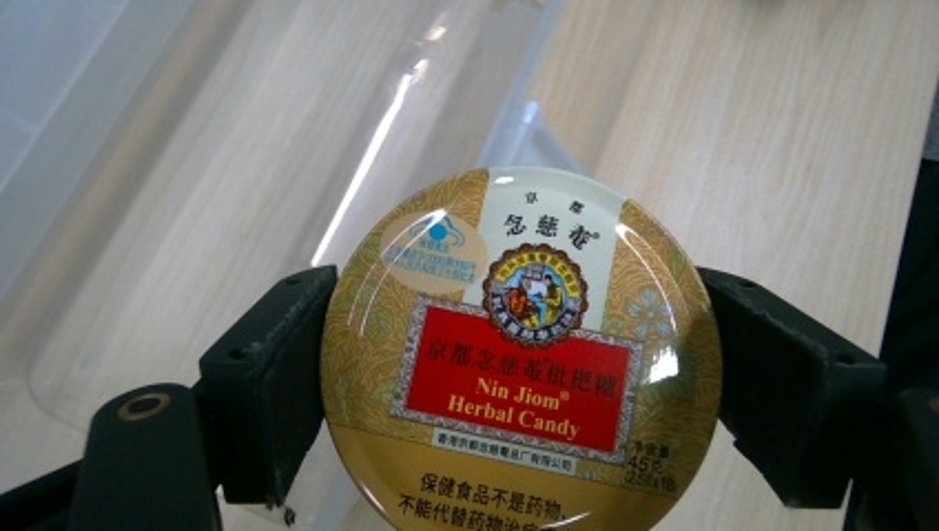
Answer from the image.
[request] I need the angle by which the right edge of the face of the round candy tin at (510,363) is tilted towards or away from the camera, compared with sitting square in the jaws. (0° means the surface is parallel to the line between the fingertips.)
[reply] 1 deg towards
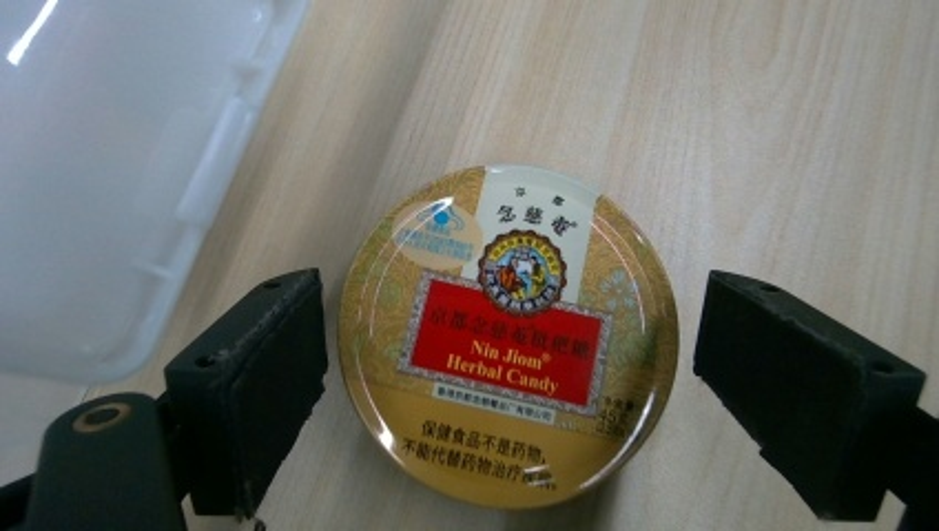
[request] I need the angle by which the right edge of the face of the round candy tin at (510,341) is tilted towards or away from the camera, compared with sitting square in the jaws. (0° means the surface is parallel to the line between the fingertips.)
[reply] 2 deg away
